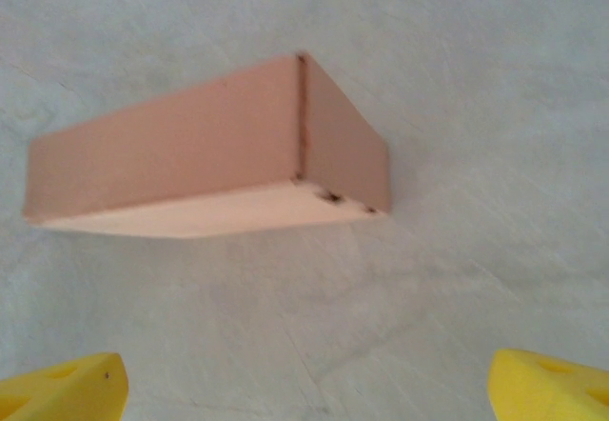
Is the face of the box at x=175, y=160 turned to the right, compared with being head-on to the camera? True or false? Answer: False
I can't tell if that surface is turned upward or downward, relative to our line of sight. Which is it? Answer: Up
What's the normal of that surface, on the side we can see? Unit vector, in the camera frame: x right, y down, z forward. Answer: [-0.45, -0.12, -0.89]
